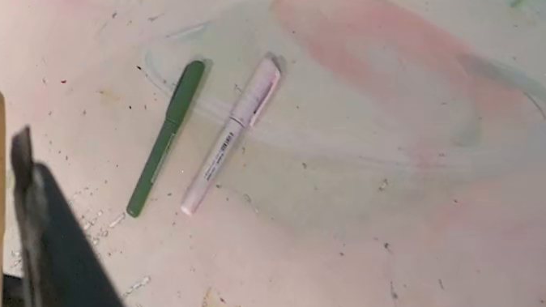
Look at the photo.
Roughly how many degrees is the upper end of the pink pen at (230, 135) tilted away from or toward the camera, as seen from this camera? Away by 12 degrees.
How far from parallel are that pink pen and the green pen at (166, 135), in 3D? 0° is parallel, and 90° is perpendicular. 9 degrees.
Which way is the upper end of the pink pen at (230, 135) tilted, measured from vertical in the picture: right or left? Right.
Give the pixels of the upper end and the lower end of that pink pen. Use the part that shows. (277, 59) and (183, 213)
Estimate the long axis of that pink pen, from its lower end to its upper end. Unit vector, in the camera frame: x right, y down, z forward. x=0.54, y=-0.82, z=0.22
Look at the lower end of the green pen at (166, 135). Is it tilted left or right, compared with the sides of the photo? Left.
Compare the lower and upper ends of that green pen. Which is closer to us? Lower.
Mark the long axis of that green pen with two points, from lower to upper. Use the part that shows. (131, 215) and (199, 59)
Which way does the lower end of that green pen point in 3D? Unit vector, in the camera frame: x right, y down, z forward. x=-0.40, y=0.88, z=-0.25
